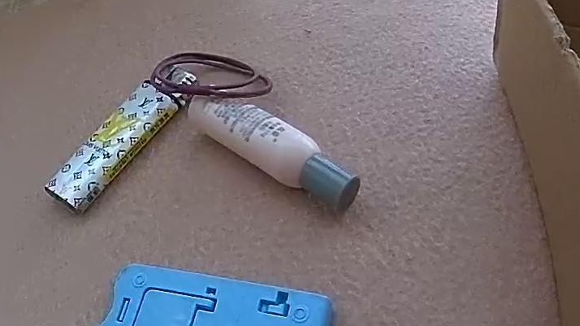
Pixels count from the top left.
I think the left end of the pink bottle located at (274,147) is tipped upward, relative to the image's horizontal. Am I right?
yes
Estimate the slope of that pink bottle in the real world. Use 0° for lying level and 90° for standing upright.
3°
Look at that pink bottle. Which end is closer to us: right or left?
right
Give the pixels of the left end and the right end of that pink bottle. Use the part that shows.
(190,102) and (355,197)
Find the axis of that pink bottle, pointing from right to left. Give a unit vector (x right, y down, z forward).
x=-0.80, y=-0.46, z=0.39
